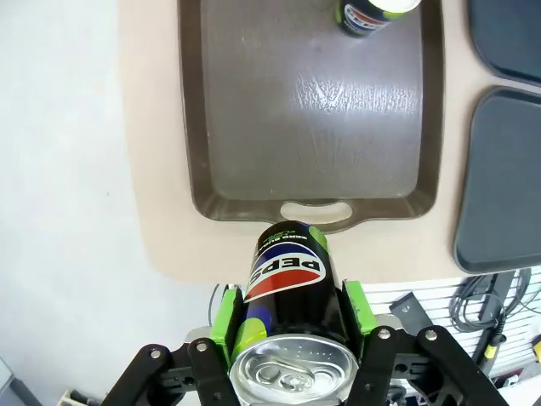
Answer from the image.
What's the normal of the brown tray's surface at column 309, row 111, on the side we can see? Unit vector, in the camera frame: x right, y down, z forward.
(-0.07, 0.36, -0.93)

